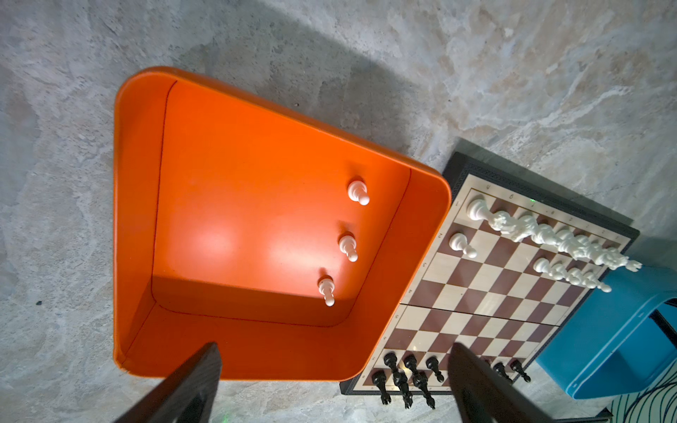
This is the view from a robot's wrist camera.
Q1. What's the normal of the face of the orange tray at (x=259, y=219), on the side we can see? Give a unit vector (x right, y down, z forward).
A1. x=0.22, y=0.41, z=-0.89

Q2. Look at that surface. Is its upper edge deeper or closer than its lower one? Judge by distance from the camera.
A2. closer

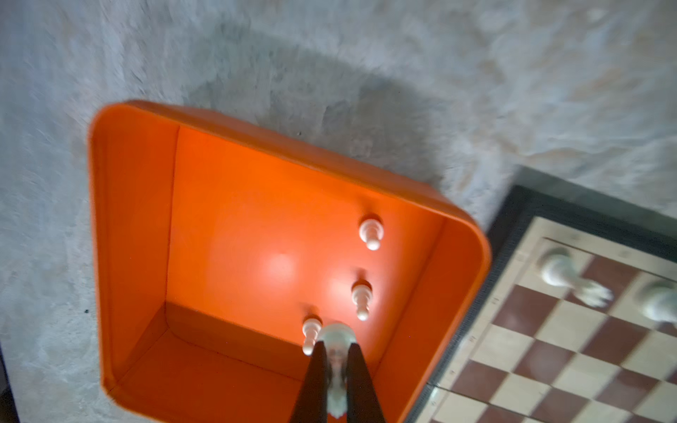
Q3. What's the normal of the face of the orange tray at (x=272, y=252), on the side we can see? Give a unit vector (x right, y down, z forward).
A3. x=-0.08, y=0.29, z=-0.95

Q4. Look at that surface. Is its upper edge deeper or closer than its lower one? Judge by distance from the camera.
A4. closer

